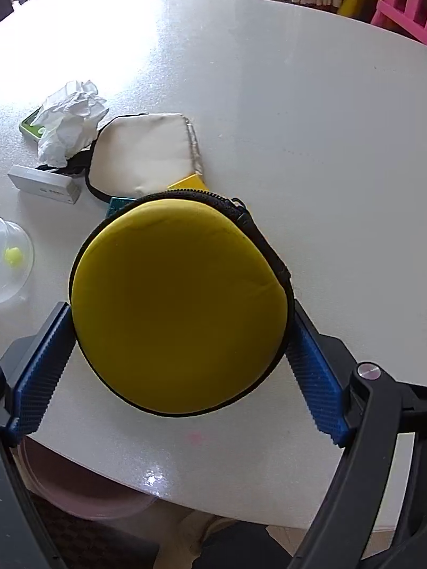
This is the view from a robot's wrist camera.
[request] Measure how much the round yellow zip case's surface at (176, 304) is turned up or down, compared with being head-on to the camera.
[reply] Down by 11 degrees.
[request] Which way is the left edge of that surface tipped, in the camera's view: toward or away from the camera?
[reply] Away.
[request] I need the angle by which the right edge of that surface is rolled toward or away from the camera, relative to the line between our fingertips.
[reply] Toward by 12 degrees.
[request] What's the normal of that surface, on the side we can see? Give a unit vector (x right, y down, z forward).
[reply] [-0.09, 0.12, -0.99]
